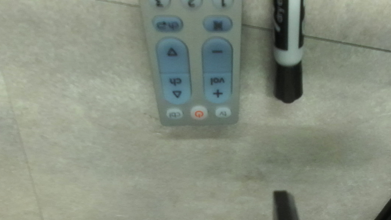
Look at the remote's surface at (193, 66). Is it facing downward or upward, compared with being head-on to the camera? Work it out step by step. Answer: Normal (right, down, forward): [-0.01, 0.66, -0.75]
Result: downward
